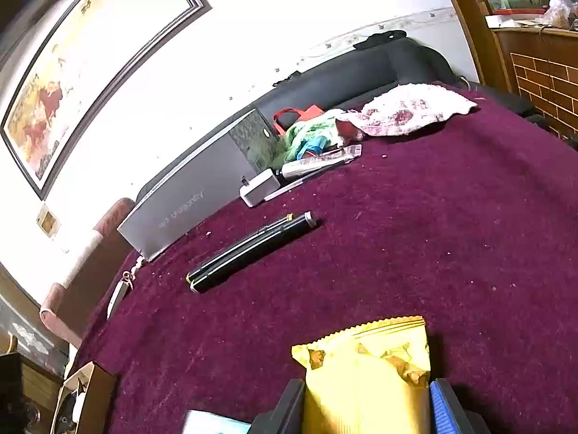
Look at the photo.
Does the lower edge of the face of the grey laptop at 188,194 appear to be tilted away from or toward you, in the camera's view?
Away.

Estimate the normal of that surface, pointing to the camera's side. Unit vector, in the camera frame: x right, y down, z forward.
x=-0.05, y=0.55, z=-0.84

